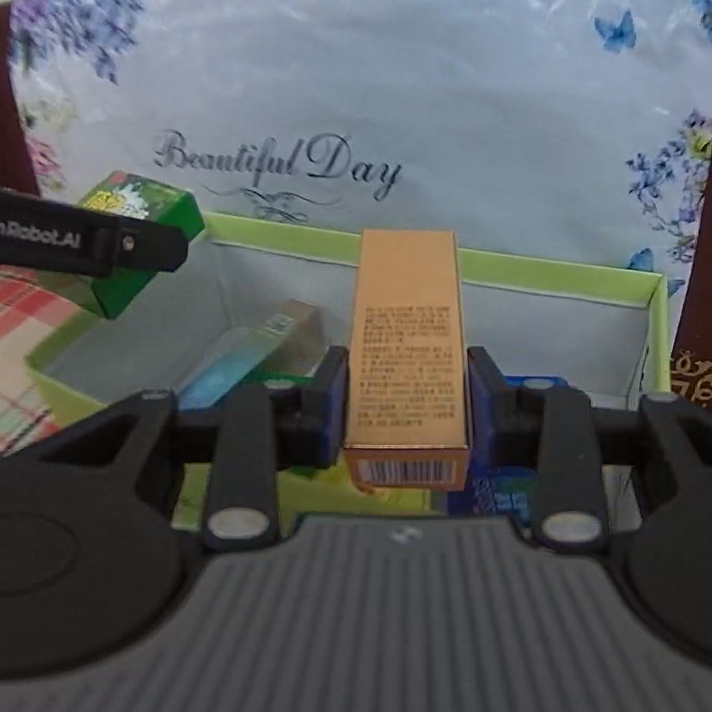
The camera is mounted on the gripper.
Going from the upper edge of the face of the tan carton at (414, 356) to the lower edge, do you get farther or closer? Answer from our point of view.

closer

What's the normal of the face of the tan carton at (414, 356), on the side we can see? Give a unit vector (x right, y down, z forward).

x=-0.12, y=-0.56, z=-0.82

